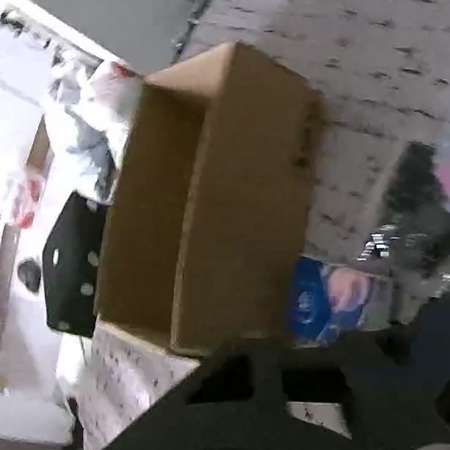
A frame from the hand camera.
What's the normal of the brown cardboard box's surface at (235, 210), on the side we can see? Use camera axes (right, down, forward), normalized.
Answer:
(0.52, -0.02, -0.85)
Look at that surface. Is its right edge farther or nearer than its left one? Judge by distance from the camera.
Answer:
Farther
